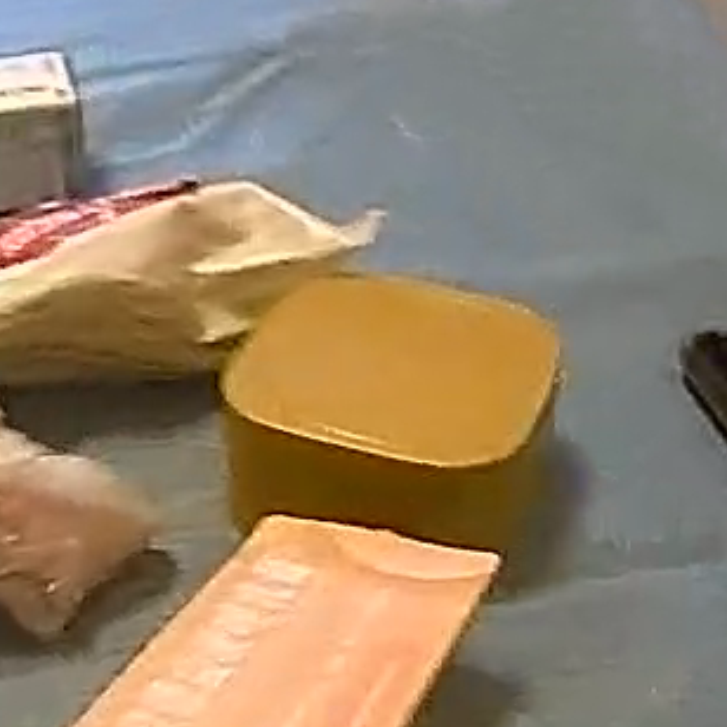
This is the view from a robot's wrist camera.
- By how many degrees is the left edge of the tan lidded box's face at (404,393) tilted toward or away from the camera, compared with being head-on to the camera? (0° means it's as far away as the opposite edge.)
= 5 degrees toward
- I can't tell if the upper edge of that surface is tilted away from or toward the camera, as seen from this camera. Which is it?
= away
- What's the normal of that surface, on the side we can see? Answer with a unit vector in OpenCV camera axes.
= [0.03, -0.83, -0.56]
